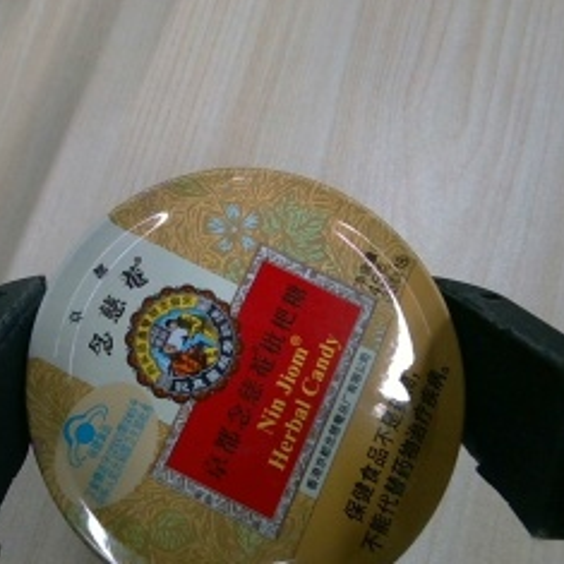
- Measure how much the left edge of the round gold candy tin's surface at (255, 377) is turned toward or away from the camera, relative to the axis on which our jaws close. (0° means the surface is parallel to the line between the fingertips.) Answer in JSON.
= {"direction": "none", "degrees": 0}
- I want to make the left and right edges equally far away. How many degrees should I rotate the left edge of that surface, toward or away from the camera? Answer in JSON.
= {"turn": "away", "degrees": 7}
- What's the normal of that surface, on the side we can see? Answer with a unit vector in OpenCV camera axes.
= [0.17, -0.12, -0.98]
